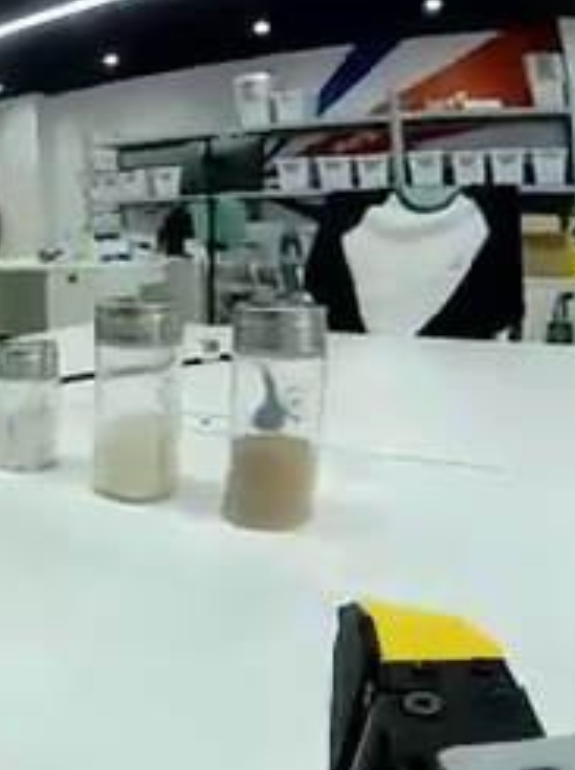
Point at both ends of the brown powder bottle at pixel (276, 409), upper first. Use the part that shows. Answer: (278, 290) and (268, 528)
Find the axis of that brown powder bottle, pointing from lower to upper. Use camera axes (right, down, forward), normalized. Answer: (0.02, -0.98, -0.20)
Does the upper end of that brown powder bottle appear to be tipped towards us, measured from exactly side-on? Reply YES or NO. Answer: YES
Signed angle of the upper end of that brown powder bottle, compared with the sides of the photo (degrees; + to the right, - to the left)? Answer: 2
